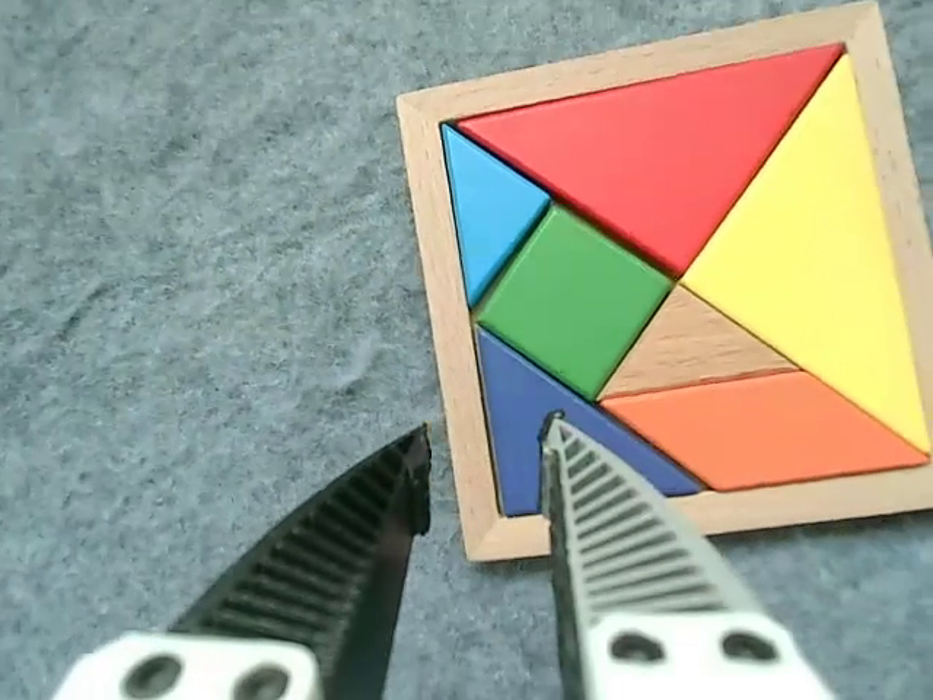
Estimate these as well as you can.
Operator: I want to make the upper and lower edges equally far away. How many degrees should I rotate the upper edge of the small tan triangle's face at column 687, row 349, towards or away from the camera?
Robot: turn it 4° towards the camera
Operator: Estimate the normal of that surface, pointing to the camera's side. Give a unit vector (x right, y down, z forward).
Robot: (-0.12, -0.06, -0.99)
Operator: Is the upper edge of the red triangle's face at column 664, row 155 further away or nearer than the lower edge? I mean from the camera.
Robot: further away
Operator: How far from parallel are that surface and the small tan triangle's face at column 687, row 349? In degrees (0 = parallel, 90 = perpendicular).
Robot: 1°
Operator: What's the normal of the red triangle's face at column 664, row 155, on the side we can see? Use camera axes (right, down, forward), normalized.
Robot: (-0.11, -0.07, -0.99)
